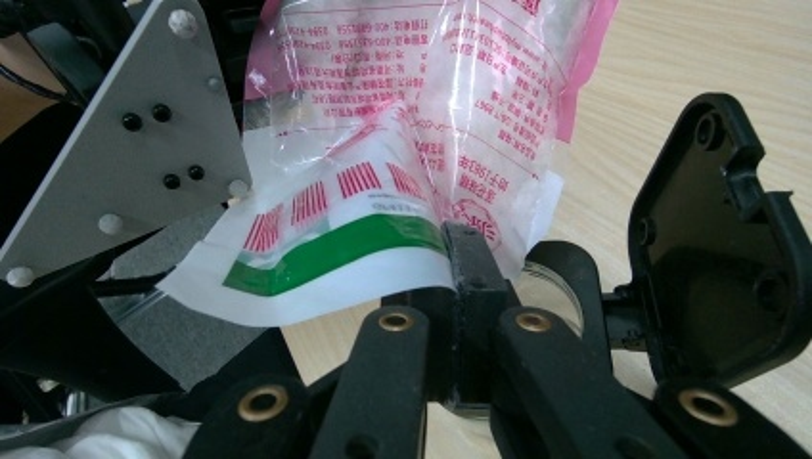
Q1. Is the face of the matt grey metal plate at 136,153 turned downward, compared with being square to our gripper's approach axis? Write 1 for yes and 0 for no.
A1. 1

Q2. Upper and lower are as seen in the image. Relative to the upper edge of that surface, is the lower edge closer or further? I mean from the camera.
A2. further

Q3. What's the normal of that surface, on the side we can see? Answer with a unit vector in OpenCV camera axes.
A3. (0.48, 0.69, -0.54)

